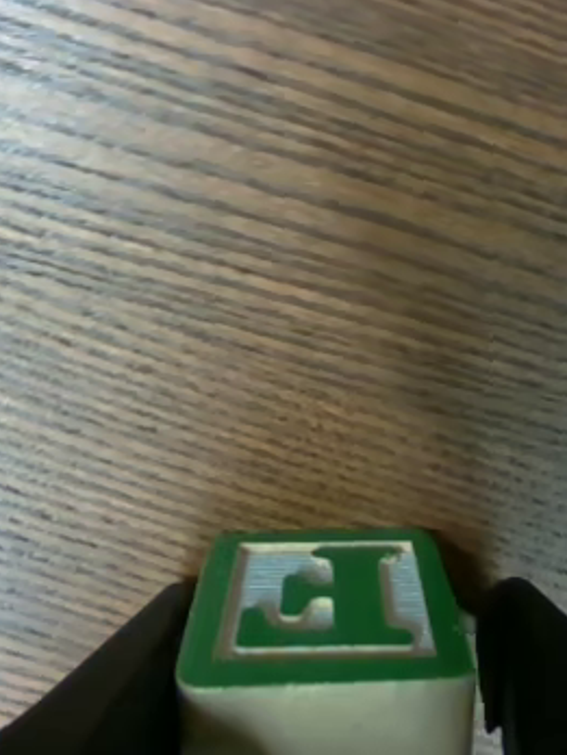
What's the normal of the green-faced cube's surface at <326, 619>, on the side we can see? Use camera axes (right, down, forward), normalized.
x=-0.04, y=-0.93, z=-0.36
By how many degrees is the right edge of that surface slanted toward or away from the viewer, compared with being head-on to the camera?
2° toward the viewer.
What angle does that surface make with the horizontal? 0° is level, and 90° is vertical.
85°.
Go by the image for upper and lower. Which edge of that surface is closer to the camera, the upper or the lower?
The lower edge.
